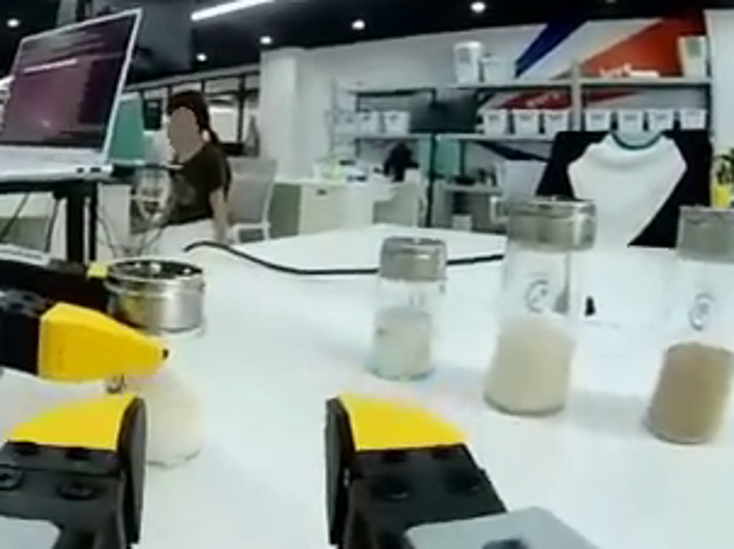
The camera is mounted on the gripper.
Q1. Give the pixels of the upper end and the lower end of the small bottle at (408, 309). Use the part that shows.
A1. (415, 237) and (398, 379)

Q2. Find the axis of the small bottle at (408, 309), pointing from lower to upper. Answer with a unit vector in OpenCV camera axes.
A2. x=0.08, y=-0.99, z=-0.15

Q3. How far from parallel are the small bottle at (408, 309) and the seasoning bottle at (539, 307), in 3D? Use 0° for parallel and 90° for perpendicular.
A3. 5°

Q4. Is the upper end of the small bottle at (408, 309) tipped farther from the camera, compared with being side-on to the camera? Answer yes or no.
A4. no

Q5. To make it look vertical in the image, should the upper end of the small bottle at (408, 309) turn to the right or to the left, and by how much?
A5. turn it left by 7°

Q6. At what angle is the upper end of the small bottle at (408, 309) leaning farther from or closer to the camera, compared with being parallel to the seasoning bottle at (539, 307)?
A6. farther by 4°

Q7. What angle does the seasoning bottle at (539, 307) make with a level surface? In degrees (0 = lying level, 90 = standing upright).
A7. 87°

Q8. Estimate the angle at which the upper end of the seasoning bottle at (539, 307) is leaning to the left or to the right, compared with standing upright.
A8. right by 3°

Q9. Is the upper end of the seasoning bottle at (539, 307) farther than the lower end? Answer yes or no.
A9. no

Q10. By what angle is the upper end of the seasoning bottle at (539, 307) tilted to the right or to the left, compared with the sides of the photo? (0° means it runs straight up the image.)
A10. right by 11°

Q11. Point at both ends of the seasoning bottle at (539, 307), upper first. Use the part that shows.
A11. (554, 199) and (515, 413)

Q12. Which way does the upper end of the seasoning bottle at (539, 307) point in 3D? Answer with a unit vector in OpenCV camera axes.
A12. x=0.10, y=-0.97, z=-0.23

